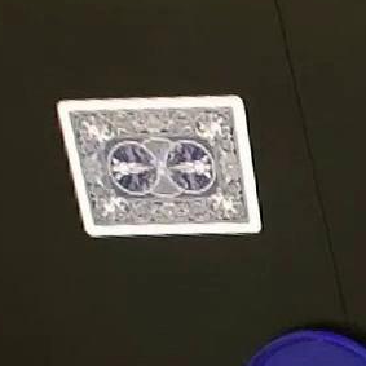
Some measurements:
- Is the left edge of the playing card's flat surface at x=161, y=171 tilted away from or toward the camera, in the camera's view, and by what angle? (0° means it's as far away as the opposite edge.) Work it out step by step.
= Normal (right, down, forward): (-0.39, 0.18, -0.90)
Result: 25° away
